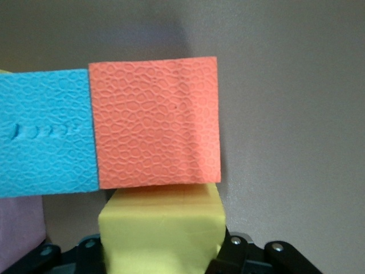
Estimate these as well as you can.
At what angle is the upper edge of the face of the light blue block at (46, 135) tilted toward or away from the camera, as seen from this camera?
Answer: 6° toward
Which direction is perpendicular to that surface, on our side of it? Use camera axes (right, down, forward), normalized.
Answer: (0.04, 0.10, -0.99)
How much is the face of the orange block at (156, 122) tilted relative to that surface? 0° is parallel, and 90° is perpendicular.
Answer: 1°
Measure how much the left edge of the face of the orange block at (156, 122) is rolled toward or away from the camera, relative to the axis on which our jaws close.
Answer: 1° toward
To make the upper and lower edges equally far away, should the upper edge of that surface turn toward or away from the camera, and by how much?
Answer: turn it 3° away from the camera
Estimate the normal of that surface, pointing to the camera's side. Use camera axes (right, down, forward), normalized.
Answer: (0.01, 0.11, -0.99)
